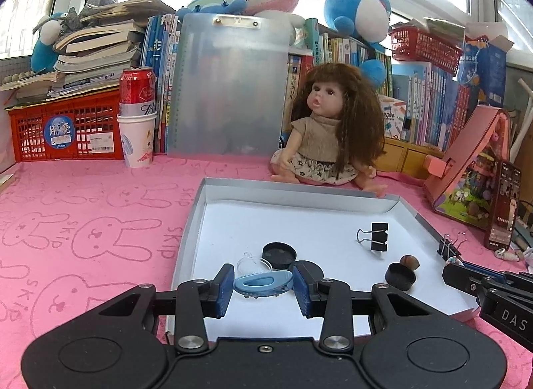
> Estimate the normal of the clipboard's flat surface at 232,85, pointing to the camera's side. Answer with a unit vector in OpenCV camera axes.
[0.12, 0.30, -0.95]
